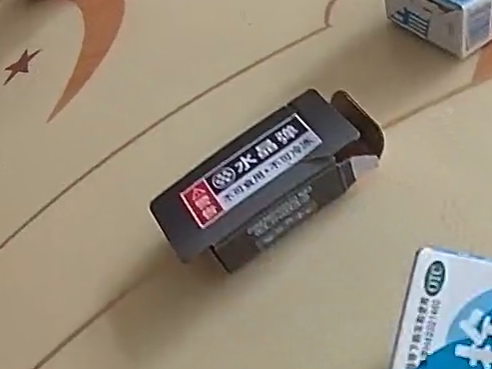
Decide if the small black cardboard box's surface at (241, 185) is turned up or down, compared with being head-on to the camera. up
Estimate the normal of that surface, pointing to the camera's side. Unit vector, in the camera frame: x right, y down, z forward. [-0.32, -0.57, -0.76]
